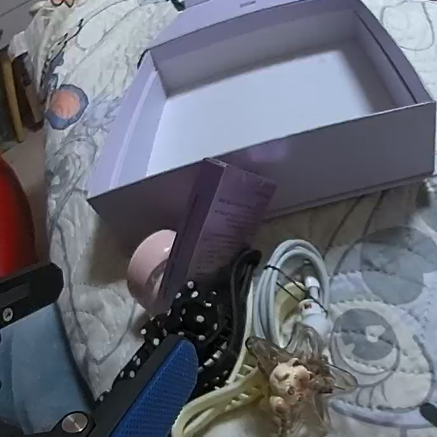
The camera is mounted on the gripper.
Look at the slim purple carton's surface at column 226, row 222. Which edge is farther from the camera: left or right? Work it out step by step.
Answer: Normal (right, down, forward): x=0.74, y=0.39, z=-0.54
Result: the right edge
